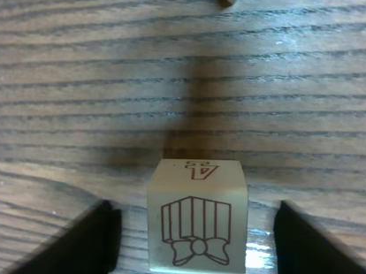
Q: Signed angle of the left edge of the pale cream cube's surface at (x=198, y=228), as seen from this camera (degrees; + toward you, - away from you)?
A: -3
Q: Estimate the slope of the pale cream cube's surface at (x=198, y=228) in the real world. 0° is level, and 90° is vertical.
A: 1°.
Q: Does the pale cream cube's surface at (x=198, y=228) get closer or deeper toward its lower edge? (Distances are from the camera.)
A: Deeper.
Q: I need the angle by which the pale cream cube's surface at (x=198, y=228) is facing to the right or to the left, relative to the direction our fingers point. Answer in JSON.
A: {"direction": "left", "degrees": 5}
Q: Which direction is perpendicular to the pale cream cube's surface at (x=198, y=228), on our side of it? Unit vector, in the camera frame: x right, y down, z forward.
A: x=-0.09, y=0.22, z=-0.97
